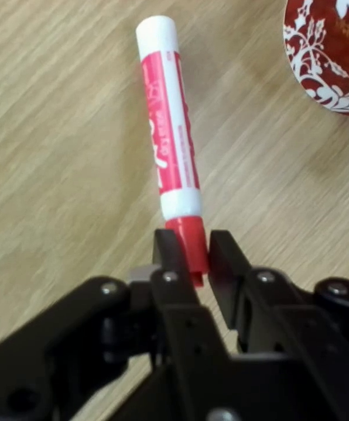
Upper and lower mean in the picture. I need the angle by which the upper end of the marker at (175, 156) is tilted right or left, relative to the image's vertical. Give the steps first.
Ends: upper (152, 16); lower (197, 286)
Result: 10 degrees left.
